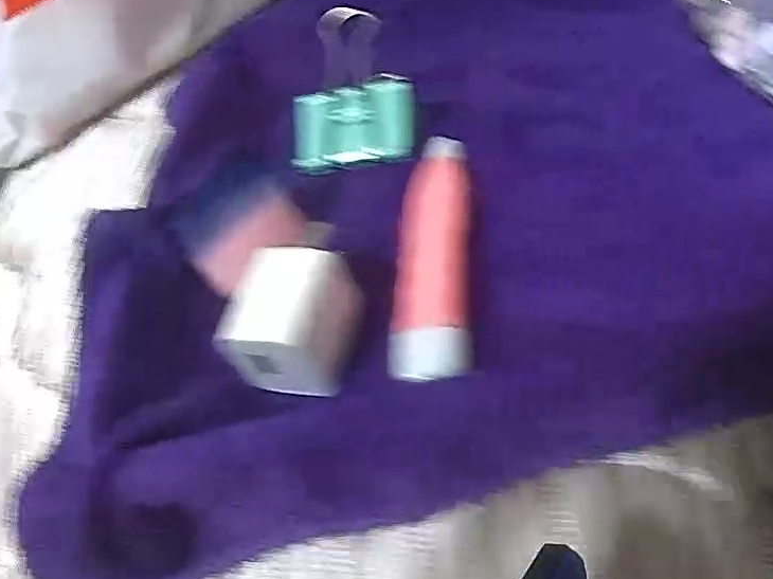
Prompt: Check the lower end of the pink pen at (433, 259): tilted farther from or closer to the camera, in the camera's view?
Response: Closer

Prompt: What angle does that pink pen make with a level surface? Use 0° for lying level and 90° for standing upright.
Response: 0 degrees

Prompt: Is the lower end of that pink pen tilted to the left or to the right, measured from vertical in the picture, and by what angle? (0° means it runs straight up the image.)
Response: Left by 2 degrees

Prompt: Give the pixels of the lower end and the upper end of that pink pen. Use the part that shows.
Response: (432, 381) and (442, 137)

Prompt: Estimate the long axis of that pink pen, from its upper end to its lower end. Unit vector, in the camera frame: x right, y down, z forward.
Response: (-0.05, 0.77, -0.63)

